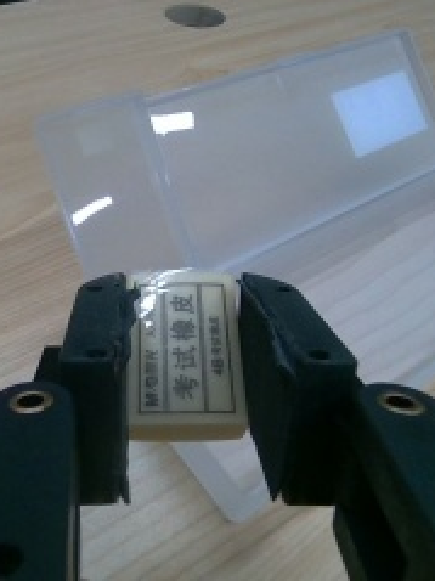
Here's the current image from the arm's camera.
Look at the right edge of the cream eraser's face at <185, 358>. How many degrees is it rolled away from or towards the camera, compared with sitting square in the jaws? 0 degrees.
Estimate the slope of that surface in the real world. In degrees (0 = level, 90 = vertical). 9 degrees.
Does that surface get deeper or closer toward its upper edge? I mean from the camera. Deeper.
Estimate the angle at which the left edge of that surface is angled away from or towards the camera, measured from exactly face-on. 5 degrees towards.
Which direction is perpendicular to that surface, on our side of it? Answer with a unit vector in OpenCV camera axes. [0.13, -0.57, -0.81]
